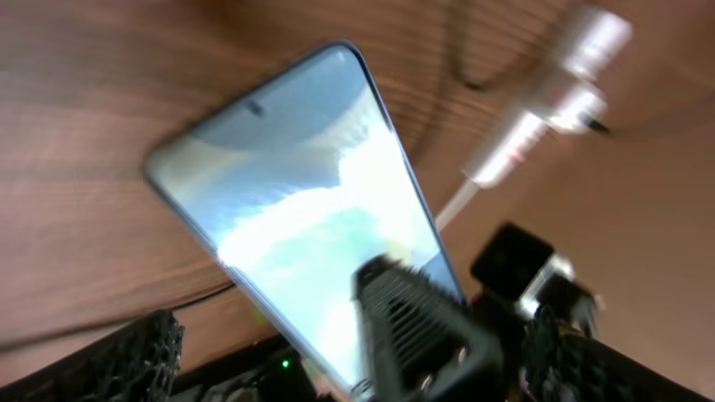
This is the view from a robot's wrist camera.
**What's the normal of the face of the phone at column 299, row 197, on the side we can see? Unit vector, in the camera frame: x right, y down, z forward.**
x=0.35, y=0.40, z=-0.85

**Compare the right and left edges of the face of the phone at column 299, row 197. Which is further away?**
Right

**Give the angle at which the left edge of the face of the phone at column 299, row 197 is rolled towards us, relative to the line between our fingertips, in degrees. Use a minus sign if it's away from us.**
21

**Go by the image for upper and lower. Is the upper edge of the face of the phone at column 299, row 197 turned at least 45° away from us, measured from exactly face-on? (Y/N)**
N

